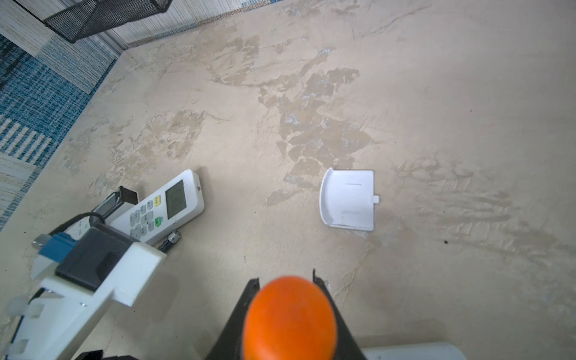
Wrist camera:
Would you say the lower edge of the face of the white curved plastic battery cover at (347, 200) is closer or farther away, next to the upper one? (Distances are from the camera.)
closer
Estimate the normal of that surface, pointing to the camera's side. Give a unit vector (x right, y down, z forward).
(-0.29, -0.38, -0.88)
